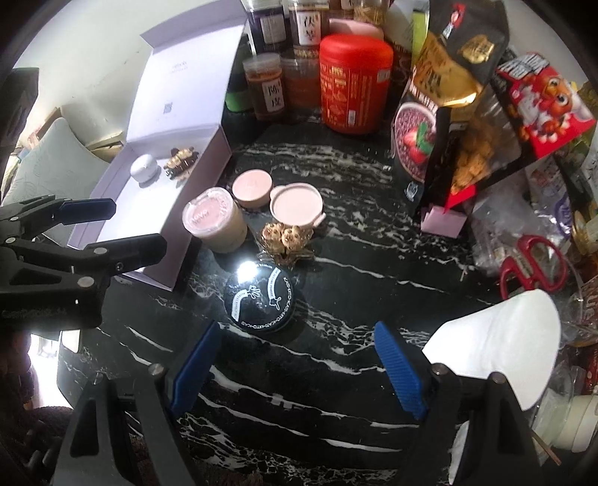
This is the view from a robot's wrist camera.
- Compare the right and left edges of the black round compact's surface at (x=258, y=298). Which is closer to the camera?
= right
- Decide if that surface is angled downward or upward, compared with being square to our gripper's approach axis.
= up
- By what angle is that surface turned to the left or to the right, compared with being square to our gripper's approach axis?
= left by 7°
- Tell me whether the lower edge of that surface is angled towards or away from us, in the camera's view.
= towards
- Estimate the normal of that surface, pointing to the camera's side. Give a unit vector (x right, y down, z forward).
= (-0.08, -0.44, -0.89)
